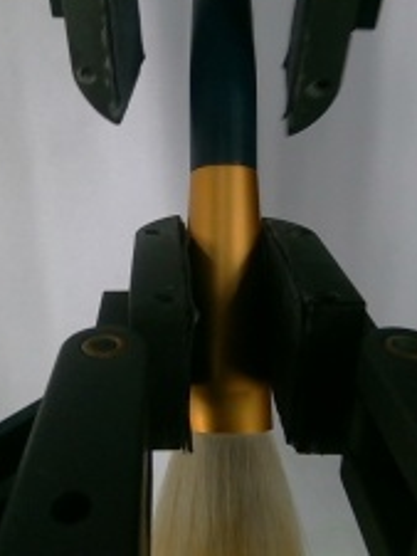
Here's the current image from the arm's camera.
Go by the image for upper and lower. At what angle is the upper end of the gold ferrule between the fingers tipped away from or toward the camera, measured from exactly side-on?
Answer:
1 degree away
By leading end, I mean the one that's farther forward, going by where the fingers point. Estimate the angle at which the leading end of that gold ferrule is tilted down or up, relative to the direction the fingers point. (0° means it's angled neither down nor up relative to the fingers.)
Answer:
67 degrees up
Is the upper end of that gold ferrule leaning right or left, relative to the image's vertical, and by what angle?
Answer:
1 degree left
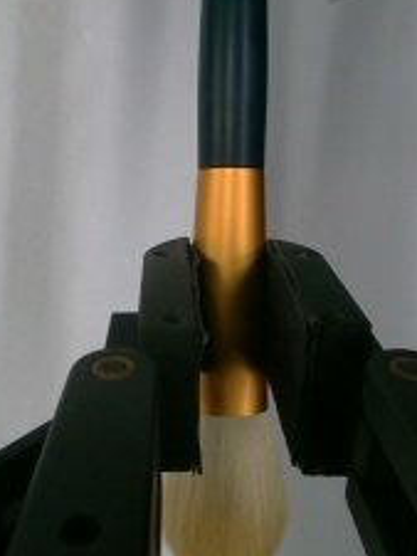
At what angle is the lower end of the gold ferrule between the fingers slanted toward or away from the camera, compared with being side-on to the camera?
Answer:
7 degrees away
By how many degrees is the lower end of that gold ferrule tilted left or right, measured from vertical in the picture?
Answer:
1 degree right
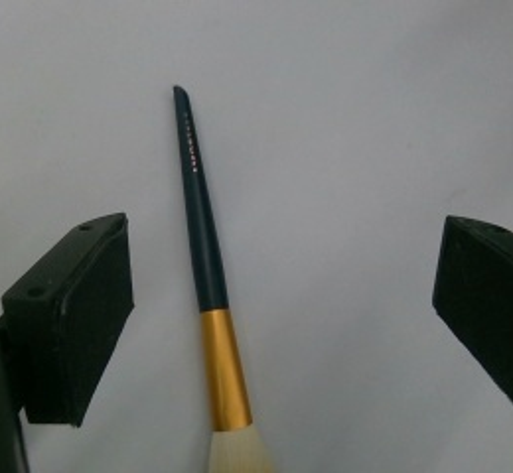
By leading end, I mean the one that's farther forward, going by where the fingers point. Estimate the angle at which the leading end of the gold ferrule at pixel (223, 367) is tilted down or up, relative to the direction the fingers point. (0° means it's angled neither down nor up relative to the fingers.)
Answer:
60 degrees up
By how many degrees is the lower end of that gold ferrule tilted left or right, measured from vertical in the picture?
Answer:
8 degrees right
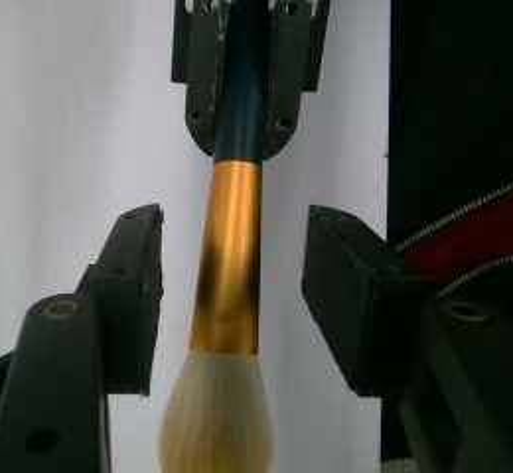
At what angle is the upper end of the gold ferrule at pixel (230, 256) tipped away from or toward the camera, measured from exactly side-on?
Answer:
5 degrees away
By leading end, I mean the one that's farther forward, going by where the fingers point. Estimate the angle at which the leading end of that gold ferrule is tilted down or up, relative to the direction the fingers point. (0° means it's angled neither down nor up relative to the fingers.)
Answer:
65 degrees up
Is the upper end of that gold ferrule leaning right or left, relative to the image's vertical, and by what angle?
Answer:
5 degrees right
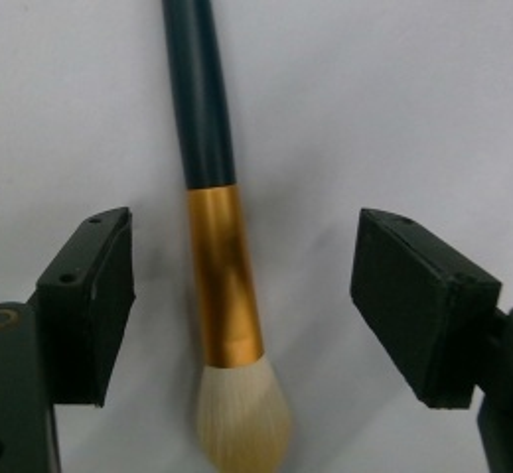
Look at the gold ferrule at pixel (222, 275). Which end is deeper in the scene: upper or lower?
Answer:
Lower
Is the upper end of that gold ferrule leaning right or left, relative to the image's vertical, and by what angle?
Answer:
7 degrees left
